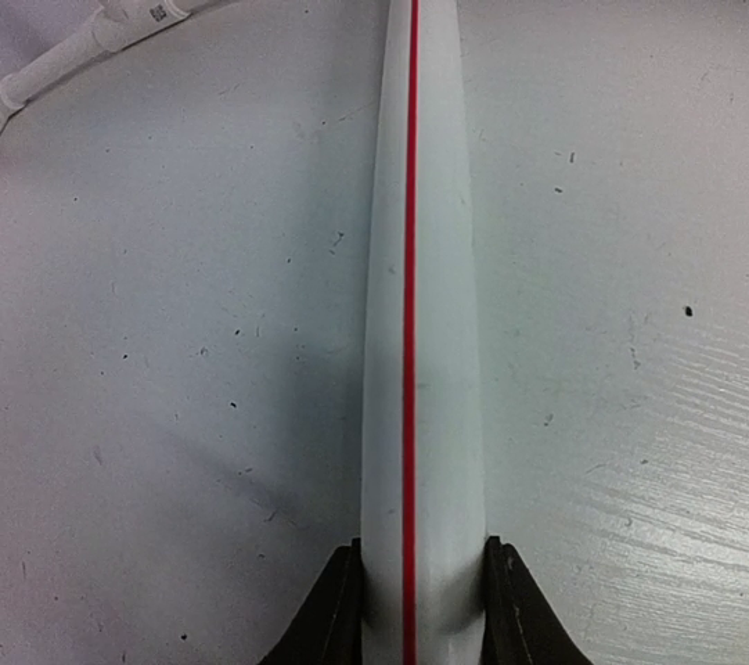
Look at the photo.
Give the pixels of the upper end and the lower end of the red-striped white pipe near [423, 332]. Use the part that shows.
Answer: [427, 0] and [422, 664]
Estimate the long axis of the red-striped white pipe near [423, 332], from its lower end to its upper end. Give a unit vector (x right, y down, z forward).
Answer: (0.04, -0.94, 0.33)
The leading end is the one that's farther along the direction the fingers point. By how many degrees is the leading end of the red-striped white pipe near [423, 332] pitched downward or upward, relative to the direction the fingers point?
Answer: 44° up
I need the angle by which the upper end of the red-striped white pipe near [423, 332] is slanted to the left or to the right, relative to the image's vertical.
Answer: 0°
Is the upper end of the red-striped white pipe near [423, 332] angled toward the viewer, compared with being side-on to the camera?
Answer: no
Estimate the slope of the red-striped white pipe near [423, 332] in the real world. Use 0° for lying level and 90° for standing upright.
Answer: 1°
